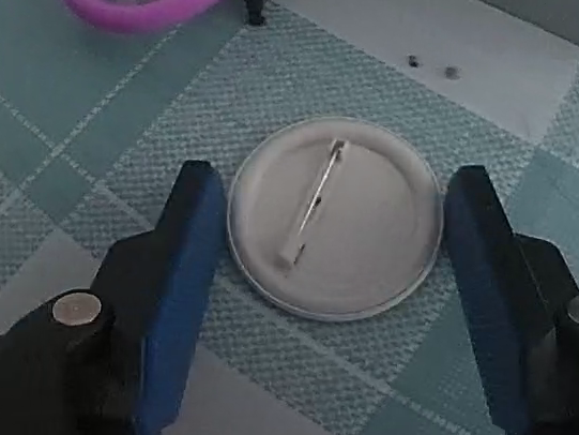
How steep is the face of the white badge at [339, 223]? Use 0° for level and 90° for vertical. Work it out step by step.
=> Normal (right, down, forward): x=-0.04, y=-0.27, z=-0.96
Up: x=-0.04, y=-0.33, z=-0.94
Result: 4 degrees
